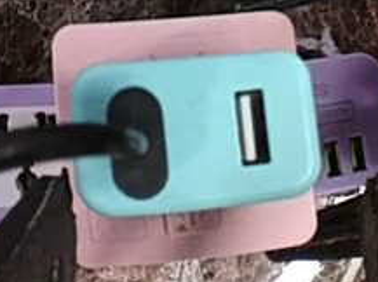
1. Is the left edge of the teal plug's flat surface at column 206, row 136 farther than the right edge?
No
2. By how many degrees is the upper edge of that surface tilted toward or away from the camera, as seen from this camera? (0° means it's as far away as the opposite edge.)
2° toward
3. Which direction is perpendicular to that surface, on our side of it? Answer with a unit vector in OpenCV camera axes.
(0.12, 0.03, -0.99)
